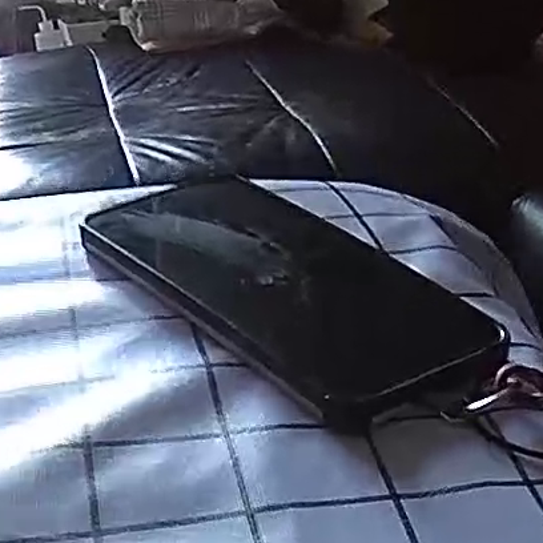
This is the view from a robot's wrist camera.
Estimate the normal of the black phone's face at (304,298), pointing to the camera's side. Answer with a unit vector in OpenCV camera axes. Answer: x=-0.03, y=-0.87, z=-0.49
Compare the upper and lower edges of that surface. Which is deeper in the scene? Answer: upper
